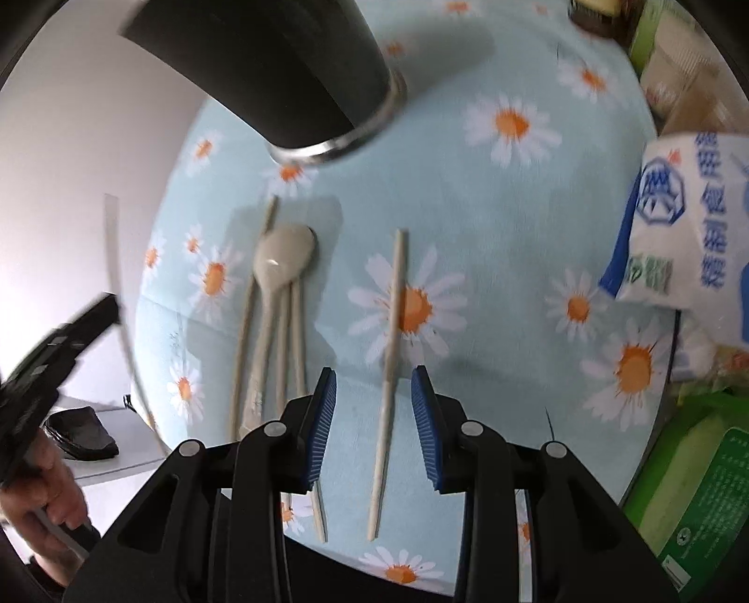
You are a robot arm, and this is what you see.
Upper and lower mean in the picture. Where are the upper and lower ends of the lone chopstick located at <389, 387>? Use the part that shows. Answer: <402, 229> and <371, 541>
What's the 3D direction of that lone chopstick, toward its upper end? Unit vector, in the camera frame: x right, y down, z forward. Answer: [0.09, -0.99, 0.09]
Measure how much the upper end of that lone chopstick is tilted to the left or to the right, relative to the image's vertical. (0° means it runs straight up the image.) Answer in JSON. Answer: {"direction": "right", "degrees": 6}
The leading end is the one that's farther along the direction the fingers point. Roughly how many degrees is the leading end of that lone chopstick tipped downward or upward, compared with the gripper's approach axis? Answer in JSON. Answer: {"direction": "up", "degrees": 71}
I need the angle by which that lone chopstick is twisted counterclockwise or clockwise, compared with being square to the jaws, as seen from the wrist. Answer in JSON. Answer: {"direction": "CW", "degrees": 5}
